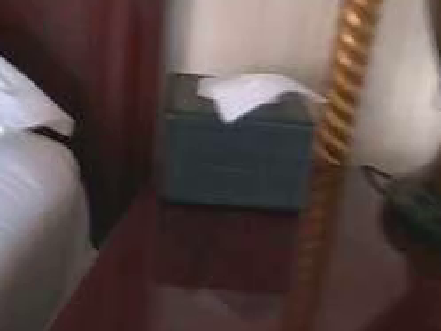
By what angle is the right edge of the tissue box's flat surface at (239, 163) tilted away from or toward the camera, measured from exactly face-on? 2 degrees away
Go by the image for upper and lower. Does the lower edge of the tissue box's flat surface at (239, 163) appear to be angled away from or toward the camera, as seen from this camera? Away
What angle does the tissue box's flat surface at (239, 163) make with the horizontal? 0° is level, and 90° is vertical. 88 degrees
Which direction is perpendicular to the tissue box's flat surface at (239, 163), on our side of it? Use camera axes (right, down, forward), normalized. [0.01, 0.38, -0.93]
